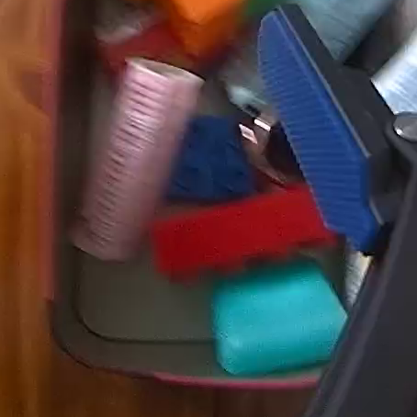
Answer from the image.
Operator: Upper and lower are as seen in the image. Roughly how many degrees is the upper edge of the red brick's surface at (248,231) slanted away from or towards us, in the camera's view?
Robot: 5° towards
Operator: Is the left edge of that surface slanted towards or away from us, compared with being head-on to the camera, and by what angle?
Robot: 8° towards
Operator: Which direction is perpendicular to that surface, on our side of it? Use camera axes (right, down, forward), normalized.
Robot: x=0.06, y=0.05, z=-1.00
